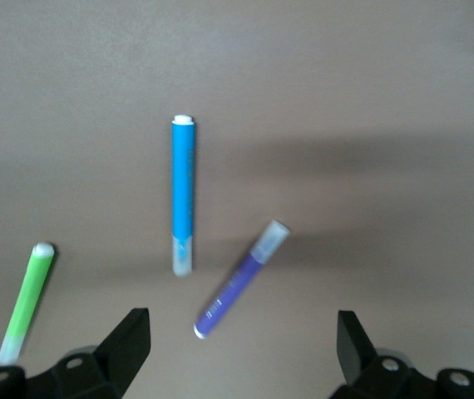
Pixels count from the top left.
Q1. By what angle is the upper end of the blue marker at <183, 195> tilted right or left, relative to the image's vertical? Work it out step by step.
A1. Ends: upper <183, 115>; lower <183, 276>
Result: 0°.

